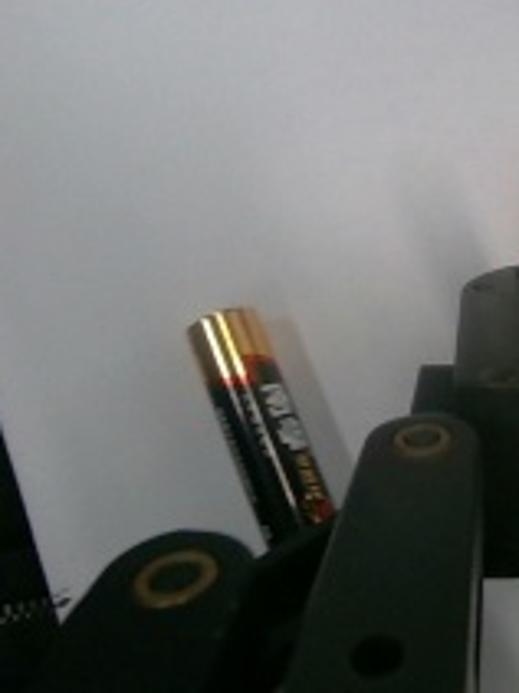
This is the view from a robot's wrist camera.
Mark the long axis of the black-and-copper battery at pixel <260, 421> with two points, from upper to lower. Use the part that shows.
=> <217, 311> and <303, 532>
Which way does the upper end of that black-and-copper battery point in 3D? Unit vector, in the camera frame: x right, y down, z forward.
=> x=-0.35, y=-0.90, z=0.28
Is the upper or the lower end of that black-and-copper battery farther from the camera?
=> the upper end
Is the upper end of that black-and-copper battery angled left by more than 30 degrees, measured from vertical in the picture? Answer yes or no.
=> no
